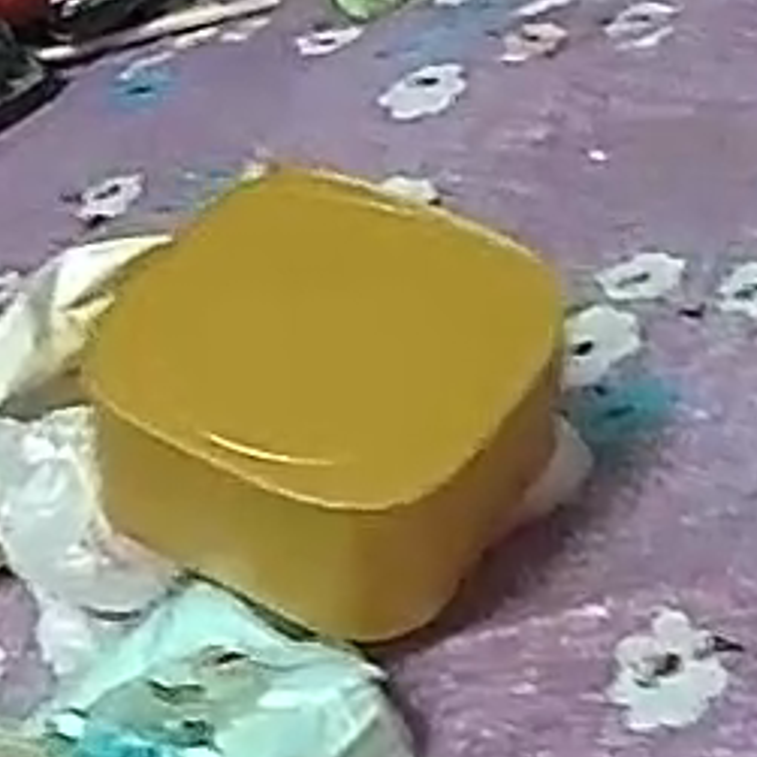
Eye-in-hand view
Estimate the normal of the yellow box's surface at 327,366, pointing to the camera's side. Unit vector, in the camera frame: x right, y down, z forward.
x=0.00, y=-0.66, z=-0.75

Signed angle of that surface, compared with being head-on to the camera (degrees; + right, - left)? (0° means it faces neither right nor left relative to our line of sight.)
-1

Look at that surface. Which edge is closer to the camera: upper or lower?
the lower edge

